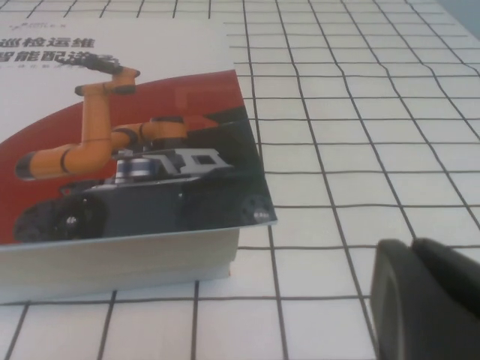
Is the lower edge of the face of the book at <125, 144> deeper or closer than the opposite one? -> closer
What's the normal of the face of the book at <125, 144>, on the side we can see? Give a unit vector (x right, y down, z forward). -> [0.04, -0.77, -0.63]
